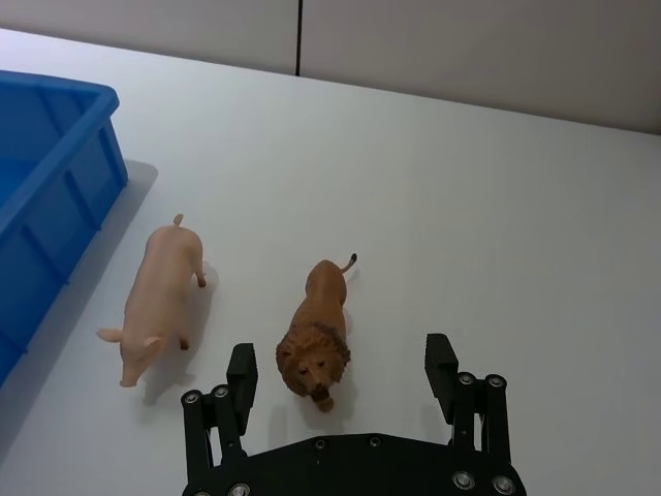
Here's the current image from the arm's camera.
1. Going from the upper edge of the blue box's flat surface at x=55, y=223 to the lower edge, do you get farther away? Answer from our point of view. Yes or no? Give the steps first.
Normal (right, down, forward): [0.98, 0.18, 0.12]
Result: yes
